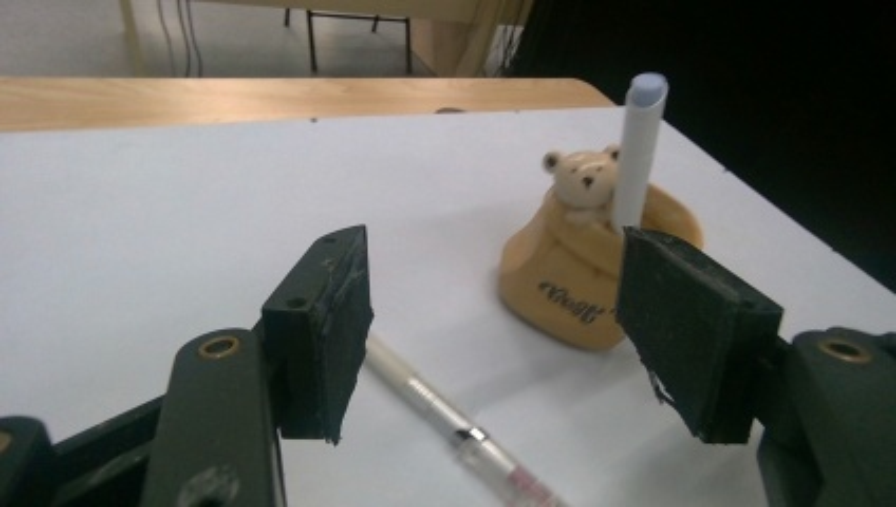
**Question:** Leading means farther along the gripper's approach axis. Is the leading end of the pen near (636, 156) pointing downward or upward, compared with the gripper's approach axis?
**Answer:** down

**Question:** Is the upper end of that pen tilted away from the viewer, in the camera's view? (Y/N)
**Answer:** N

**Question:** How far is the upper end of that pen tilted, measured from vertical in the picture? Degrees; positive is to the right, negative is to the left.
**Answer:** 10

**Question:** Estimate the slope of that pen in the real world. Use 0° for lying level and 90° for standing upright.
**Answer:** 66 deg

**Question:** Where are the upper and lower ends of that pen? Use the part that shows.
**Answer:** (651, 72) and (623, 233)

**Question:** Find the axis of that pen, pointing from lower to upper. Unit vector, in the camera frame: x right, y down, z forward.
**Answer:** (-0.16, -0.65, -0.74)

